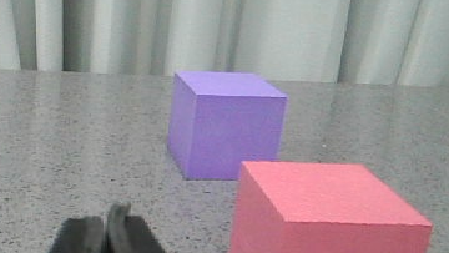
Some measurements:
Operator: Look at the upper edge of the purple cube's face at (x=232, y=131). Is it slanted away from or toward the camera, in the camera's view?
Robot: toward the camera
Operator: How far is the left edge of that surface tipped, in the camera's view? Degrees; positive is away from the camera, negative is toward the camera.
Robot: -20
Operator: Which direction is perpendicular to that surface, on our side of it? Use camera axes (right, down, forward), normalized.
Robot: x=0.31, y=0.34, z=-0.89
